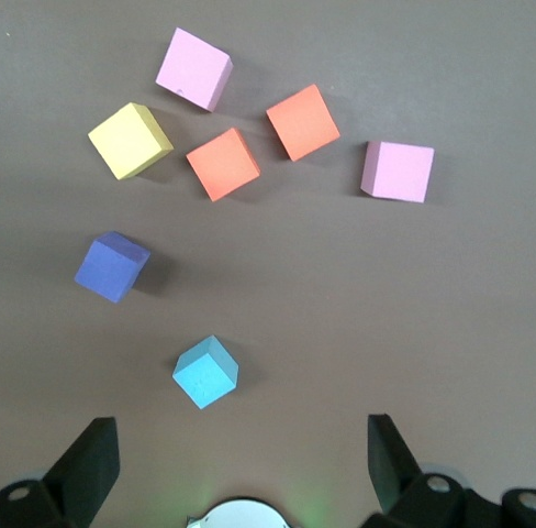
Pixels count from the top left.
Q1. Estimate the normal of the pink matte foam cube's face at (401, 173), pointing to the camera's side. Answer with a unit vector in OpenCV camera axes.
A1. x=-0.06, y=0.26, z=-0.96

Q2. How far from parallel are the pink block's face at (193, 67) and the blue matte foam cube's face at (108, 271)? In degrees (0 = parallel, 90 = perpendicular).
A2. 3 deg

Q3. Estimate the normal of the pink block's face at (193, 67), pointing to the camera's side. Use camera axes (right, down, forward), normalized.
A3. x=-0.01, y=0.29, z=-0.96

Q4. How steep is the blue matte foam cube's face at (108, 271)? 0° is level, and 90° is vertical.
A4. 2 deg

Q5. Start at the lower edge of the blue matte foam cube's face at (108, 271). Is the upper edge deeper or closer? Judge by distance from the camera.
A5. Closer

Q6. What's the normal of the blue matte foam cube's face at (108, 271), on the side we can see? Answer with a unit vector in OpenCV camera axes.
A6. x=0.02, y=0.25, z=-0.97

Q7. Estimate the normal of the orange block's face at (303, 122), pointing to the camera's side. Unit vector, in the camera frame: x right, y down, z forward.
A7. x=-0.02, y=0.28, z=-0.96

